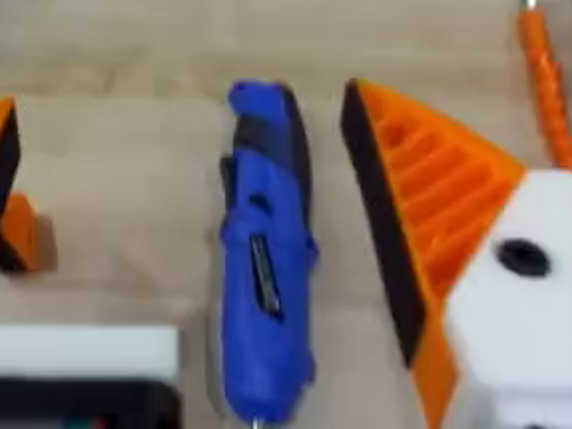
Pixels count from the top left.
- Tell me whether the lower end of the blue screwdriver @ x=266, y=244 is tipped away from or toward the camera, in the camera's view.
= Toward
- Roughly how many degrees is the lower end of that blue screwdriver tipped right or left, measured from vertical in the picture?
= Left by 1 deg
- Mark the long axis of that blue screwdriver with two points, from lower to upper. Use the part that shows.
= x=263, y=426 and x=269, y=81
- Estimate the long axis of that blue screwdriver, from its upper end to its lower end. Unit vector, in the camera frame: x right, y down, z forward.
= (-0.02, 0.92, -0.40)
